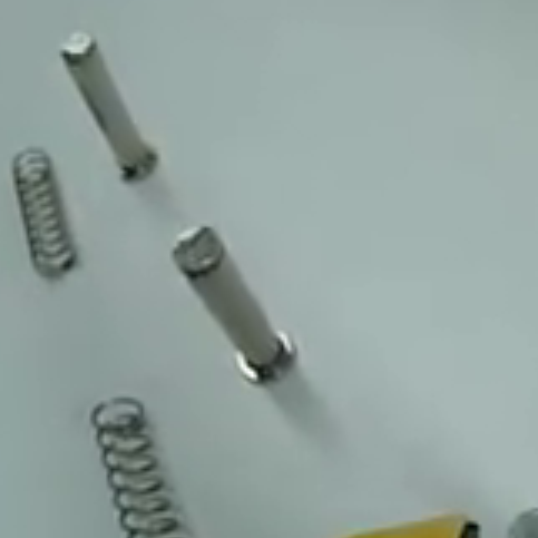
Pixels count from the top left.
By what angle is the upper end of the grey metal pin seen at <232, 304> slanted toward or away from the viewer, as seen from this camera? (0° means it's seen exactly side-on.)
Toward by 54°
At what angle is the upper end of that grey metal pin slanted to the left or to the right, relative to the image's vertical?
Left by 32°
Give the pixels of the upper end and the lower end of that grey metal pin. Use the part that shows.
<188, 231> and <278, 375>
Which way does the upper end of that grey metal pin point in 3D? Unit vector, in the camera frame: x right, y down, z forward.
(-0.28, -0.55, -0.79)
